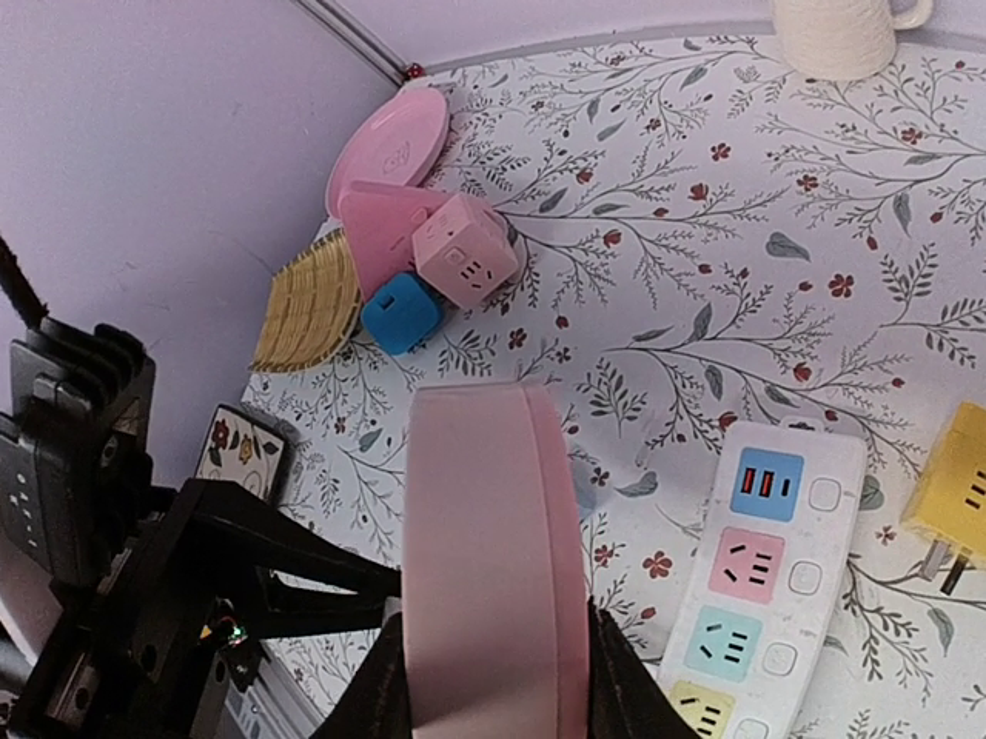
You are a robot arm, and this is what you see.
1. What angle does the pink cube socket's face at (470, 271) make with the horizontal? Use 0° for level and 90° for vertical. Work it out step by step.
Normal (right, down, forward): x=0.21, y=0.65, z=-0.73
Up: x=-0.58, y=-0.32, z=-0.75
Result: 78°.
